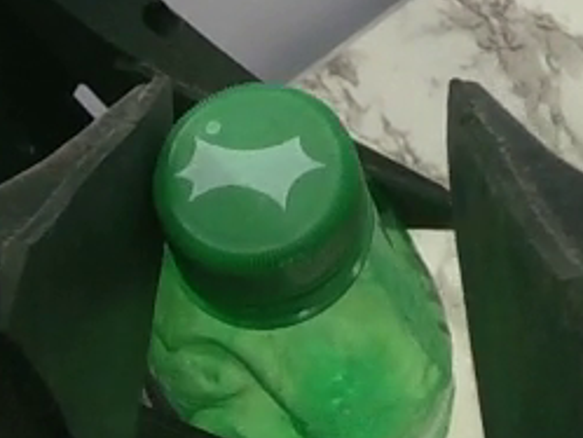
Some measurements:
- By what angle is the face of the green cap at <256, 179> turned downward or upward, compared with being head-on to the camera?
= Up by 26°.
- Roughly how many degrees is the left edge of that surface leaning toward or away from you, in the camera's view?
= Away by 10°.
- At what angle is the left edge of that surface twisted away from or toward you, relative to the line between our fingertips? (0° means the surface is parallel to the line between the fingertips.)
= Away by 3°.
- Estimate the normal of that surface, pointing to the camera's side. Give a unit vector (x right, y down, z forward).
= [-0.12, -0.40, -0.91]
